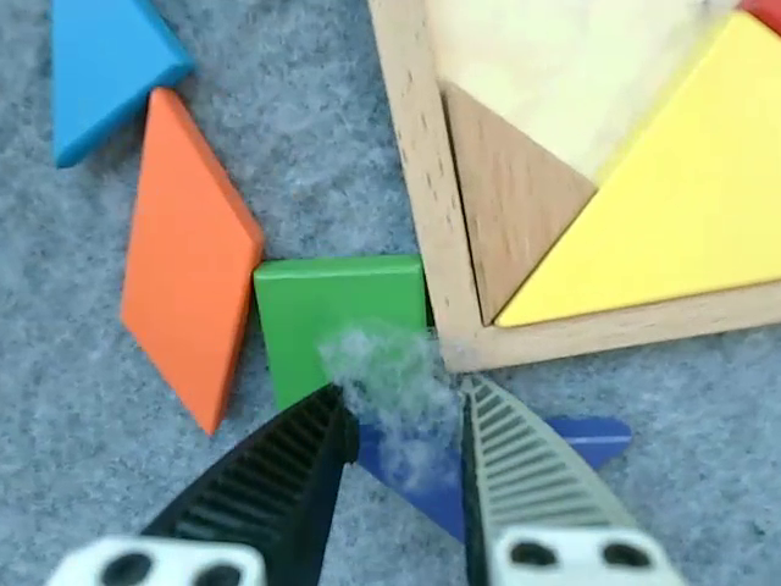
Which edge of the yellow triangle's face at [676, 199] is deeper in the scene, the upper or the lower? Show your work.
Normal (right, down, forward): (-0.08, 0.32, -0.94)
Result: lower
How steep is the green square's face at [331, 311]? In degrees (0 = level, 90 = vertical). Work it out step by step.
Normal (right, down, forward): (-0.10, 0.33, -0.94)
Up: (-0.08, 0.33, -0.94)
Result: 1°
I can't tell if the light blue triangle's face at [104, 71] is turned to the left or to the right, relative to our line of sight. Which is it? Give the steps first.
Normal (right, down, forward): (-0.11, 0.31, -0.94)
Result: left
